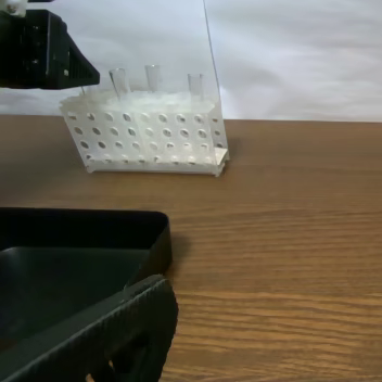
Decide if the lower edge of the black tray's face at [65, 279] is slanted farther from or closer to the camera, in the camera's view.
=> closer
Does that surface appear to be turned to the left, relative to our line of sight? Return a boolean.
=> true
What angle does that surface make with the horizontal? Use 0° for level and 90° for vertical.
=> 1 degree
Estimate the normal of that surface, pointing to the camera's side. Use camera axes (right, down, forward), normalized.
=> x=-0.20, y=-0.82, z=-0.53
